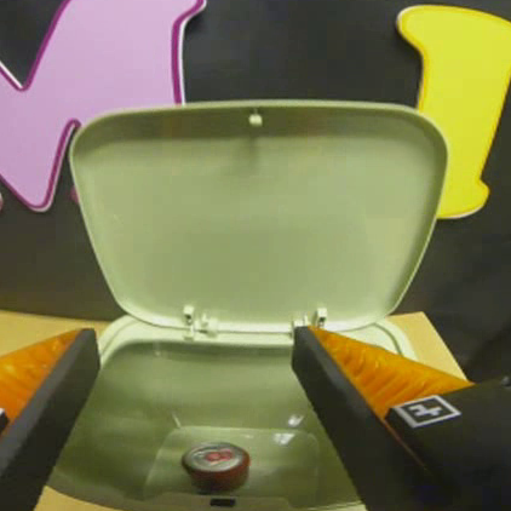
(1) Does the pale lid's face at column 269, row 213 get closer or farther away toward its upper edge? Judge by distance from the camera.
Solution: closer
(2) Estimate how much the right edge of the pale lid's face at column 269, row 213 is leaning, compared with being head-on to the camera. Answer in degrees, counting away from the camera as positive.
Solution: 3
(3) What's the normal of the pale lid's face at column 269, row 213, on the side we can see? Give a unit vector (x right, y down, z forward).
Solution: x=0.00, y=0.61, z=-0.79
